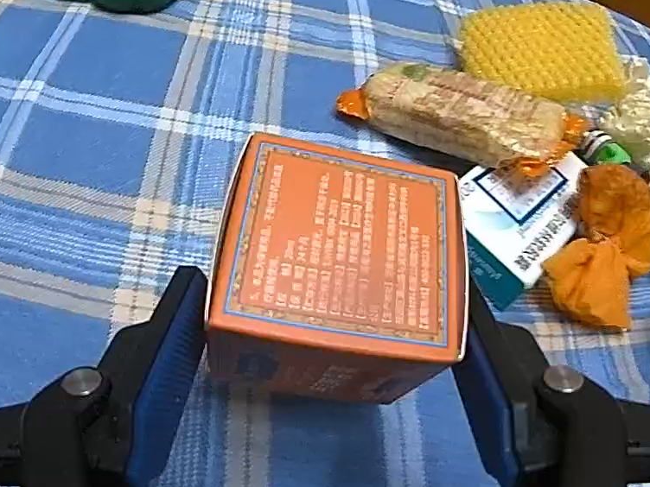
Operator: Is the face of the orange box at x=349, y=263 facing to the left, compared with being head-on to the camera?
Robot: No
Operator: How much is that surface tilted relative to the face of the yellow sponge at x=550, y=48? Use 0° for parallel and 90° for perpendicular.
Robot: 31°
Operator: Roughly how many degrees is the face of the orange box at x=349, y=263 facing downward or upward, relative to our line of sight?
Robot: 23° upward
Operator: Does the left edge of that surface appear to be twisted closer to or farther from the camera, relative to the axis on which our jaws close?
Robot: Closer to the camera
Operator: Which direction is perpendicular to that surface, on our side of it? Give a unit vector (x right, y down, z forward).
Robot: [0.21, -0.41, -0.88]
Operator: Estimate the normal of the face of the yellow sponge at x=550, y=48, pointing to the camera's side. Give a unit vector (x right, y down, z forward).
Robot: [-0.30, -0.54, -0.79]
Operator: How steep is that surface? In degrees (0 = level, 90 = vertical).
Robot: 31°
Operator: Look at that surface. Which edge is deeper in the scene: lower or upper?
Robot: The upper edge
